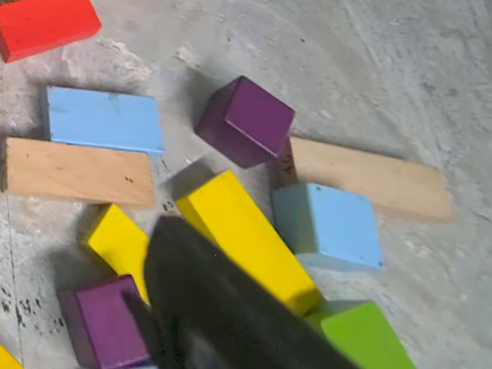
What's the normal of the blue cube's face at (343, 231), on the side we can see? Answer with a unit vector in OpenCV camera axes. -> [0.51, -0.21, -0.83]
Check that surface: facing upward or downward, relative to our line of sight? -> upward
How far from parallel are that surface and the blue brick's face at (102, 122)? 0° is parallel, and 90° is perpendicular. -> 1°
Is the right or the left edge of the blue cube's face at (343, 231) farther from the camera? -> the right edge
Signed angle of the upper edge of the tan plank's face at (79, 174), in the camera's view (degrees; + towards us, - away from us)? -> -10
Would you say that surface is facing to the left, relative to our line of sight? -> no
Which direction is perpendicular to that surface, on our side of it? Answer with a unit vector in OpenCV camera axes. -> [0.50, -0.19, -0.84]
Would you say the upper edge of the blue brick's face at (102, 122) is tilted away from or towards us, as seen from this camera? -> away from us
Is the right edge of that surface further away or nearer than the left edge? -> further away
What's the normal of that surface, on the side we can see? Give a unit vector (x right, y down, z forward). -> [0.50, -0.21, -0.84]
